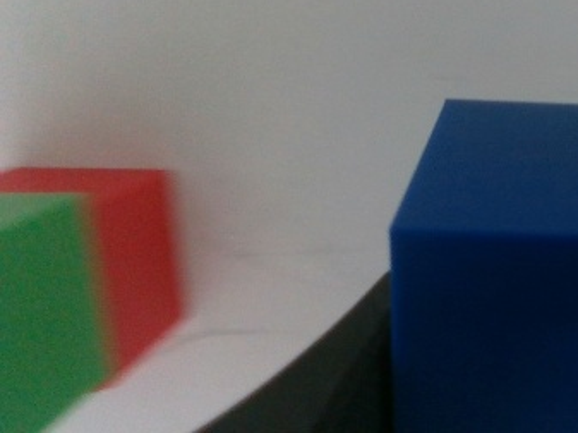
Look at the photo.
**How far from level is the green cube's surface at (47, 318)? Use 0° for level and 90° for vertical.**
84 degrees

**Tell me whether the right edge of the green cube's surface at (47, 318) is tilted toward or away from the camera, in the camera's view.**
Away from the camera

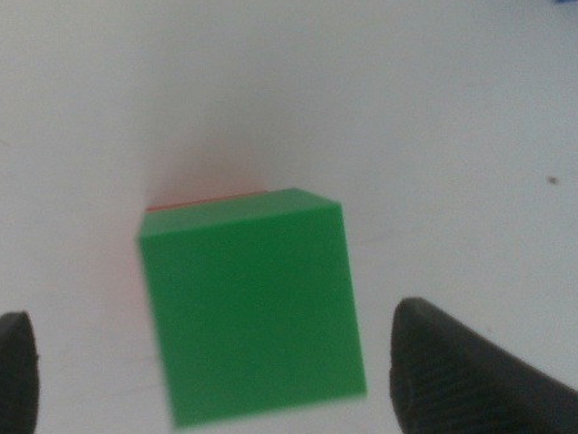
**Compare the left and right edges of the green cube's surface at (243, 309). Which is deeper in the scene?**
The right edge

